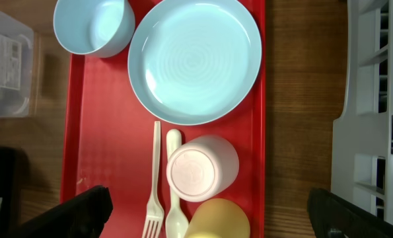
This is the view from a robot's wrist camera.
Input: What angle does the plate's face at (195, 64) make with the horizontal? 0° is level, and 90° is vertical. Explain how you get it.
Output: Normal (right, down, forward): x=-0.28, y=-0.07, z=-0.96
Up: x=-0.29, y=-0.08, z=-0.96
Result: 1 degree.
